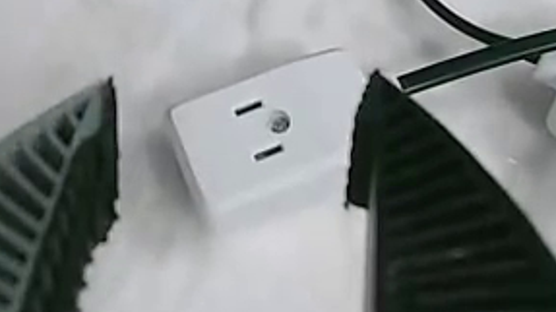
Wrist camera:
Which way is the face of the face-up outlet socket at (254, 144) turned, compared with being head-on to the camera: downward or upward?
Up
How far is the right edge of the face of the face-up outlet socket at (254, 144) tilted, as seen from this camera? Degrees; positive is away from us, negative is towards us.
3
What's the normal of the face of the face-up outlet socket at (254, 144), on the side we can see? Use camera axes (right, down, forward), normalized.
x=0.08, y=-0.35, z=-0.94
